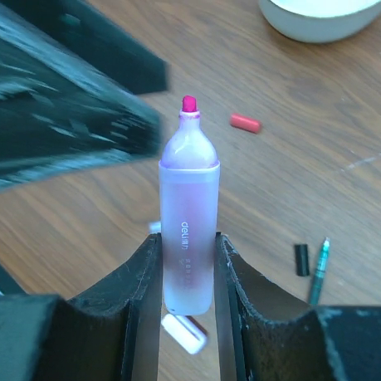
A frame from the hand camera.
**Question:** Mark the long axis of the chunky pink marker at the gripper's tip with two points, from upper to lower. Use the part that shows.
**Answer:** [192, 95] and [187, 315]

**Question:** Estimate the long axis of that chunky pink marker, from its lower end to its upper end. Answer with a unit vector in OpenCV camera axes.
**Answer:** (0.02, -0.91, -0.41)

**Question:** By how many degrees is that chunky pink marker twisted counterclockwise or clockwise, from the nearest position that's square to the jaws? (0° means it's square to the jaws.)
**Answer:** Clockwise by 1 deg

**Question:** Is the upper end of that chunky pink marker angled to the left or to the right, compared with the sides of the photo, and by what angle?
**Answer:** To the right by 1 deg

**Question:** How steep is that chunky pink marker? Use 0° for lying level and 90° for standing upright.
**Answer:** 31 deg

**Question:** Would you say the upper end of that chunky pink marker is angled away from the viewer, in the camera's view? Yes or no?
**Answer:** No

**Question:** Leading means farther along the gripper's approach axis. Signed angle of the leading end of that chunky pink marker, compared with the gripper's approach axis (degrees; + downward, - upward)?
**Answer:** -66

